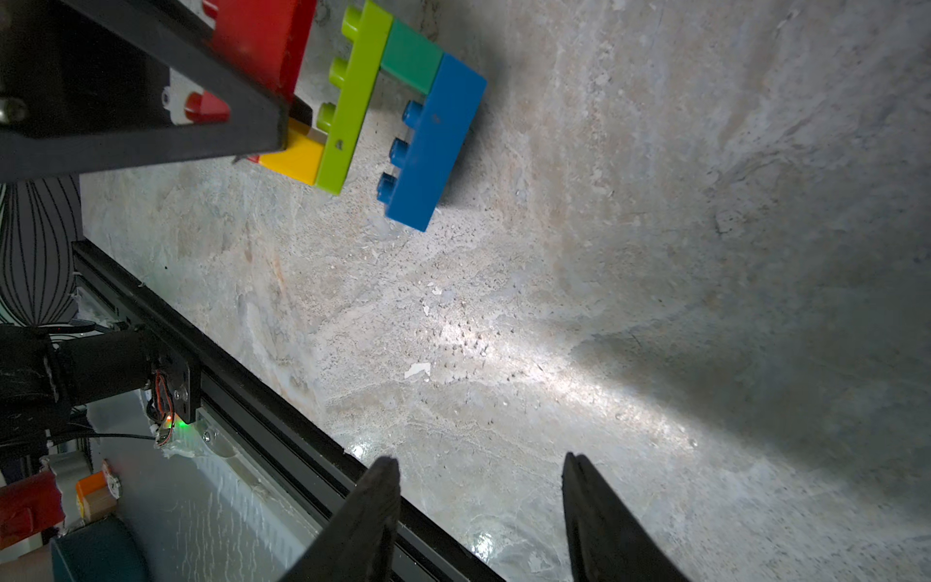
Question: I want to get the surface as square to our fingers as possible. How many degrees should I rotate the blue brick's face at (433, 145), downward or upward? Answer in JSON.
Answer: {"turn": "none", "degrees": 0}

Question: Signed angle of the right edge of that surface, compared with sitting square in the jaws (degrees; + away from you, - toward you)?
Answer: 15

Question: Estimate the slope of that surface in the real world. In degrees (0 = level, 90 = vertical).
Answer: 46 deg

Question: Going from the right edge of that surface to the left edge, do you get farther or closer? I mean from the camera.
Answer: closer

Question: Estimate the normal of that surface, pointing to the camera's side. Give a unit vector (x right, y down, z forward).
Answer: x=0.24, y=0.43, z=-0.87

